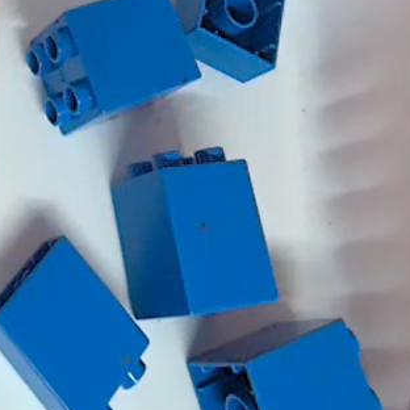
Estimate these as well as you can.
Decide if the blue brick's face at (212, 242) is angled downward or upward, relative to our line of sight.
Upward
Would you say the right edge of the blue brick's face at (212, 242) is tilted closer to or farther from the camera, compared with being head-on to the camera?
Farther from the camera
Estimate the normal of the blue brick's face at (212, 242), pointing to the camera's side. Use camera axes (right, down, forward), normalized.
(0.52, -0.16, -0.84)
